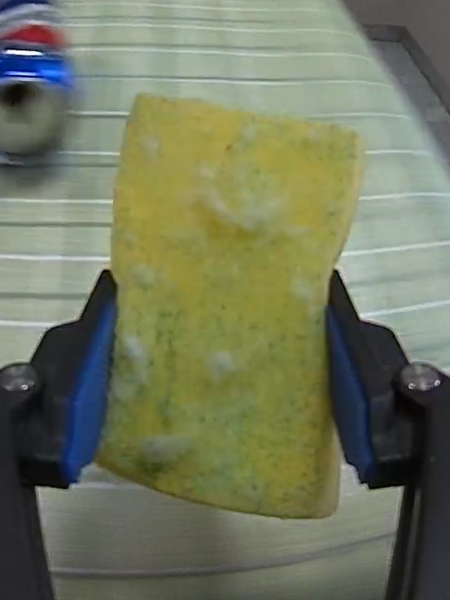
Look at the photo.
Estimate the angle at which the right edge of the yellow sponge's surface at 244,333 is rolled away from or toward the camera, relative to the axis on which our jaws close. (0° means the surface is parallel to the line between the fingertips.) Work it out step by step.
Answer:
Normal (right, down, forward): [0.01, -0.15, -0.99]
Line between the fingertips: [1.00, 0.00, 0.03]
Result: toward by 1°
